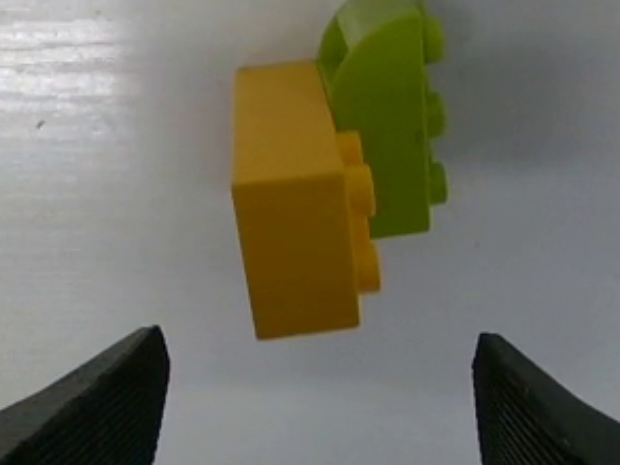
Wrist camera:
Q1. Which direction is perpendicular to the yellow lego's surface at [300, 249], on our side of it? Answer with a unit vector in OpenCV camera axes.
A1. [0.06, 0.44, -0.90]

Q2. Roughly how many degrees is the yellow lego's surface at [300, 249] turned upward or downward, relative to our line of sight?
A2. down by 27°

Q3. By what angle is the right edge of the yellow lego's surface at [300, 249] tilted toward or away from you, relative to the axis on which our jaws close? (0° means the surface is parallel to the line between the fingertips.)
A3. away by 7°

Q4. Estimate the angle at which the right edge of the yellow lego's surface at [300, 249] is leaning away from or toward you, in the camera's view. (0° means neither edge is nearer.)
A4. away by 3°

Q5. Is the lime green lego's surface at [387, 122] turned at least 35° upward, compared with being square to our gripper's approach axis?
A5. no

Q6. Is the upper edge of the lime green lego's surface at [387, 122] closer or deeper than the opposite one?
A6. closer

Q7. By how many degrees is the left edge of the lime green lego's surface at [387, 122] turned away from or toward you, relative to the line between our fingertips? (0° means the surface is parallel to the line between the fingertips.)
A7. toward by 9°

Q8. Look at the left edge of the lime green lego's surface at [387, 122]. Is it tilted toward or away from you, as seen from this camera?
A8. toward

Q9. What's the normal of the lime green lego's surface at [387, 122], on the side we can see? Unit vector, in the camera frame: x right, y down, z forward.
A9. [0.09, 0.45, -0.89]

